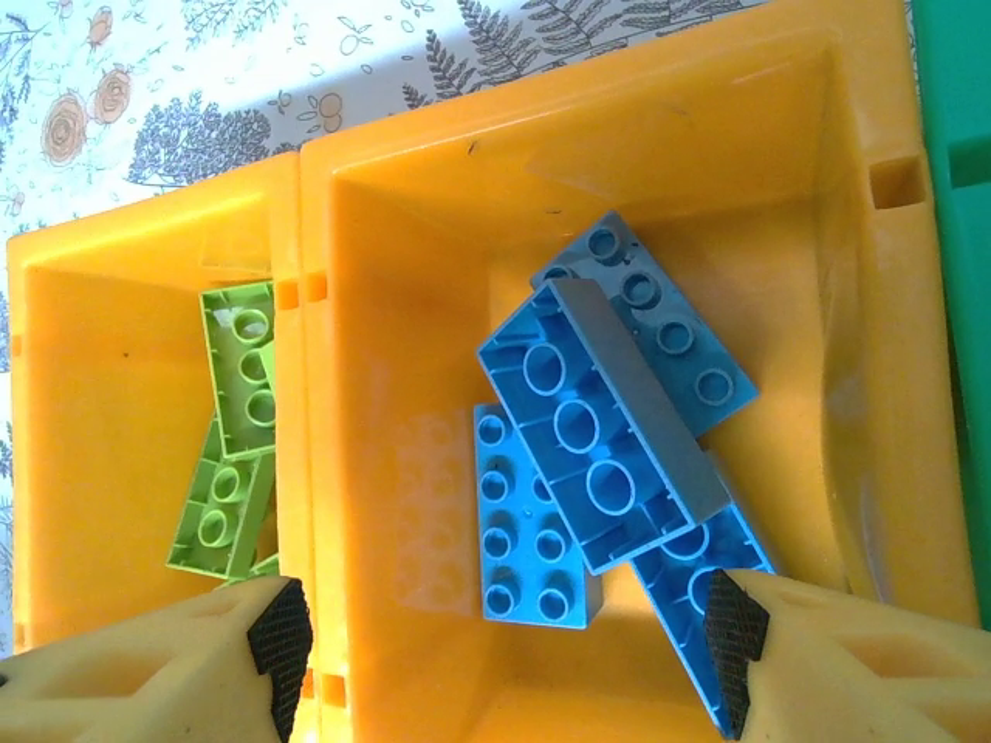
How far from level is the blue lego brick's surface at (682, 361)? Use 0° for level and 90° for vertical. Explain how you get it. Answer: Normal (right, down, forward): (-0.41, -0.04, -0.91)
Up: (-0.43, -0.04, -0.90)
Result: 2°
